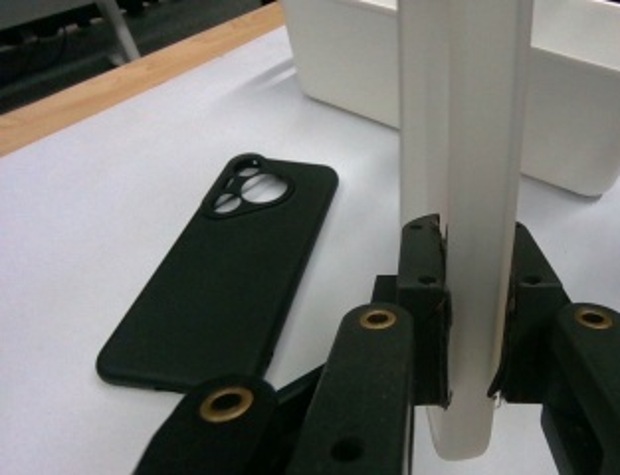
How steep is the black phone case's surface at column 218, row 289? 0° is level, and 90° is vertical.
1 deg.
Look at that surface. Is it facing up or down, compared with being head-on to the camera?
Up.
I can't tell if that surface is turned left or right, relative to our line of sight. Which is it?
Left.
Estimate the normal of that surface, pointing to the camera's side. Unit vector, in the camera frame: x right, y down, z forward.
[-0.13, -0.66, -0.74]
